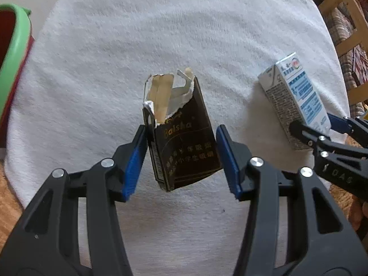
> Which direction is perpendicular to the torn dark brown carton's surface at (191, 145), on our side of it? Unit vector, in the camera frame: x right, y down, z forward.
(0.06, 0.28, -0.96)
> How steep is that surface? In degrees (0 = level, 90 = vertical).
20°
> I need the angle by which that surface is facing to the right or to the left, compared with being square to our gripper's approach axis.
2° right
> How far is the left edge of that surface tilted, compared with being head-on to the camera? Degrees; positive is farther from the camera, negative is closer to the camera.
-6
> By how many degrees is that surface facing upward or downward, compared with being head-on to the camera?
19° down
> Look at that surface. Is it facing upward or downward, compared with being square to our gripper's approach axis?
up
